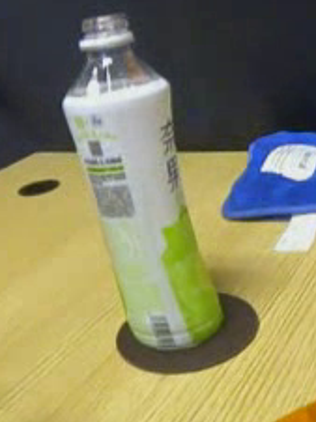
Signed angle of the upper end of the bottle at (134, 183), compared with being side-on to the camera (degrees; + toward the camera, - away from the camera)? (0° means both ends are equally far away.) 18
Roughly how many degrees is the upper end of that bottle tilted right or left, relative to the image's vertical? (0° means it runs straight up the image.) 14° left
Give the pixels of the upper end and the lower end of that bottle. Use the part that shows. (104, 15) and (185, 348)
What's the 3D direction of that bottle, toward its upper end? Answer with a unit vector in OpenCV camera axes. x=-0.20, y=-0.92, z=-0.34
